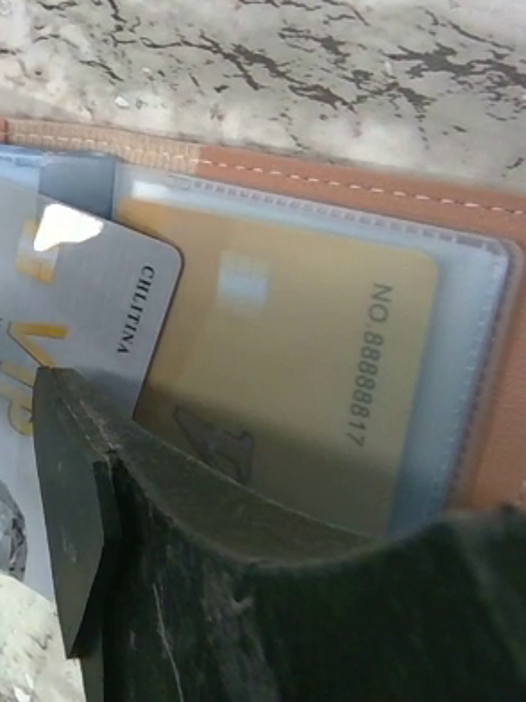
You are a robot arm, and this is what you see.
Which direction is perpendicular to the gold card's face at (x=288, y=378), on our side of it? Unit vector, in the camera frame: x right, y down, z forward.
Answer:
x=-0.38, y=0.19, z=-0.91
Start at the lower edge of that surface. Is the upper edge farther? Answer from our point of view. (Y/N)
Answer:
N
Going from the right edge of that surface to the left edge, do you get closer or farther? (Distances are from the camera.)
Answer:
Farther.
